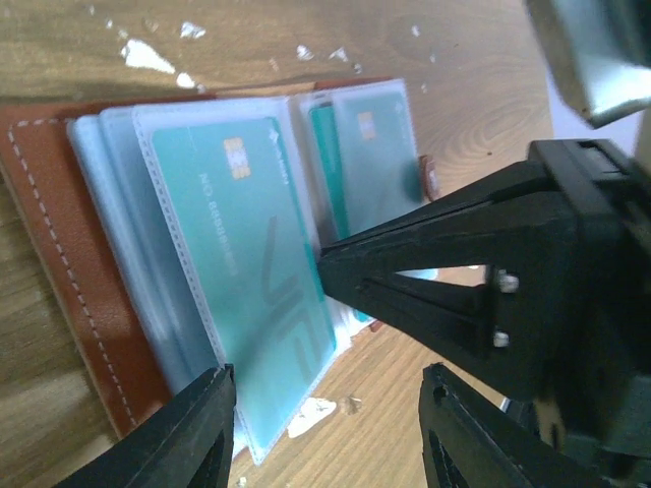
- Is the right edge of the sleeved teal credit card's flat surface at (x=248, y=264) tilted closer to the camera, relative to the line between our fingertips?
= Nope.
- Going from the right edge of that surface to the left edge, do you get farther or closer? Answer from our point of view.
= Closer.
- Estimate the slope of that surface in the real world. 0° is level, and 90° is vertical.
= 9 deg.
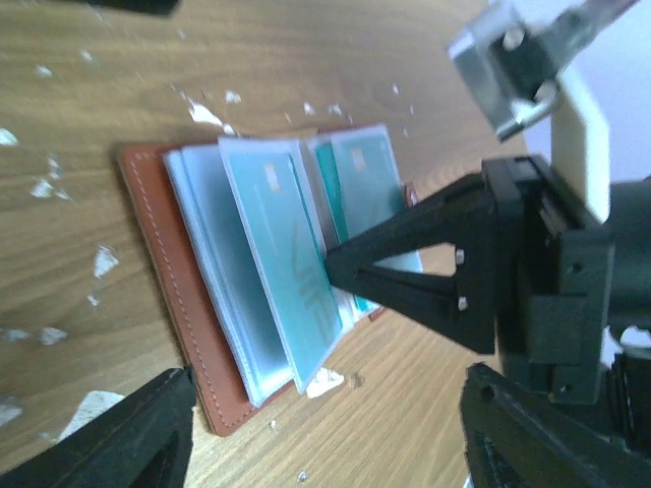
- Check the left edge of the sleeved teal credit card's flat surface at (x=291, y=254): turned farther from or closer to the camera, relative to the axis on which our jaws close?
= Closer.
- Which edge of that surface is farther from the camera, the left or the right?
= Right.
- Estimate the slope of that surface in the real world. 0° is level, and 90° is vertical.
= 15 deg.
